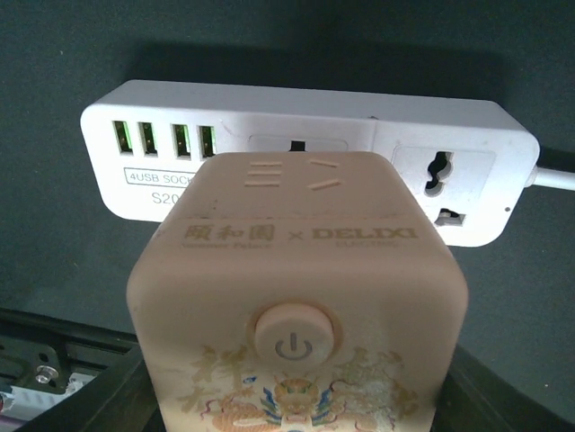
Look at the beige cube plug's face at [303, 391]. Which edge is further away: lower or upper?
Lower
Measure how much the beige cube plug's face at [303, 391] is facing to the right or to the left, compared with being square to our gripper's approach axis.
0°
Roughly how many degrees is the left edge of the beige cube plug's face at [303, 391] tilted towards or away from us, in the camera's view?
Towards by 2°
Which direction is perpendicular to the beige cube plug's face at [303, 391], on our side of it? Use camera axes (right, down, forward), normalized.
(-0.01, 0.43, -0.90)
